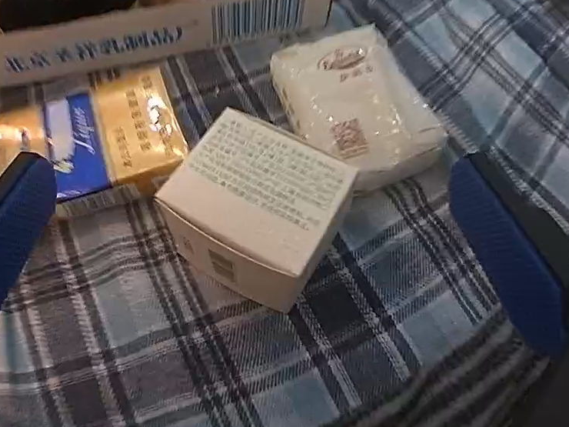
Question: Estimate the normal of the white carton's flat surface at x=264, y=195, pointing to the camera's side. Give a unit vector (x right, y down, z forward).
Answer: (0.02, -0.39, -0.92)

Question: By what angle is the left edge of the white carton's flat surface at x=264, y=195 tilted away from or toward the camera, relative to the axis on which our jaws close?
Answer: away by 2 deg

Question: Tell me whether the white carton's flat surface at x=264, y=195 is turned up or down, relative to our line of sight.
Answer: up

